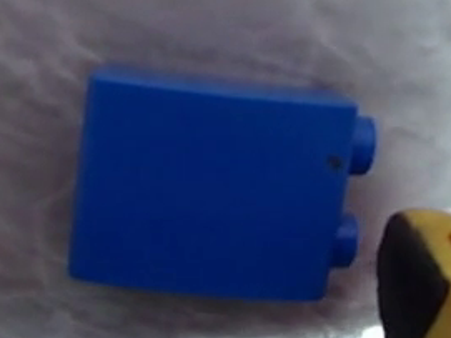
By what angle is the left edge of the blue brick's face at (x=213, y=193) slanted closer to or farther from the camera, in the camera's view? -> 2 degrees closer to the camera.
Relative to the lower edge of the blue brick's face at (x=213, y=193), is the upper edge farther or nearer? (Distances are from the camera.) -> Nearer.
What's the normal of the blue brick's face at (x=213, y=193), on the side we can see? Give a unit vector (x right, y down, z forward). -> [0.05, 0.28, -0.96]
